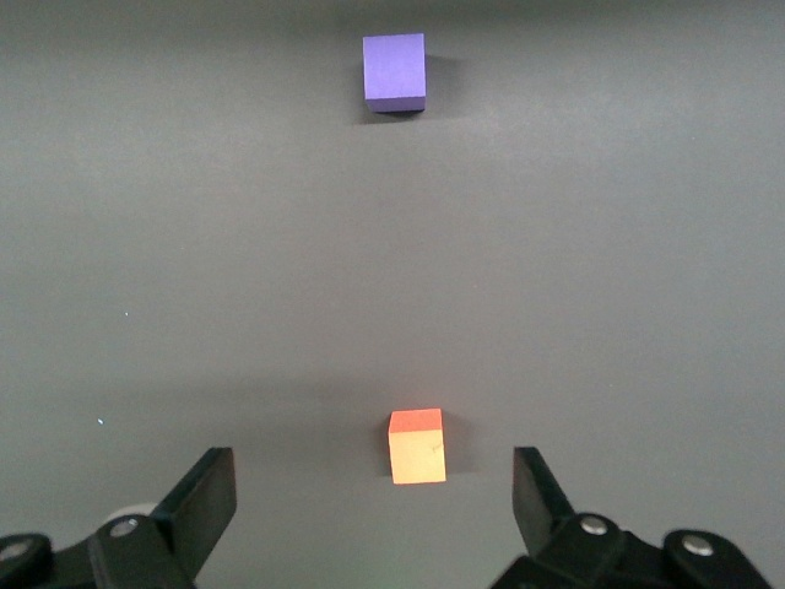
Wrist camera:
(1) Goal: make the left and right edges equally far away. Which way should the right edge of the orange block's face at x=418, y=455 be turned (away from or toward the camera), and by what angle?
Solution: Turn it away from the camera by 3 degrees.
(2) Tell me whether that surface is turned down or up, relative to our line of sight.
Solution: Down.
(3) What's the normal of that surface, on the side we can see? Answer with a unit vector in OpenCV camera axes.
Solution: [-0.10, 0.10, -0.99]
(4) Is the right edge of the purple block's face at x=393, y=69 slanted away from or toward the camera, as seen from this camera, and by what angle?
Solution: Toward by 6 degrees.
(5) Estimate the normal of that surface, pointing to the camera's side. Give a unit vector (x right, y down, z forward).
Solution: [-0.11, 0.27, -0.96]
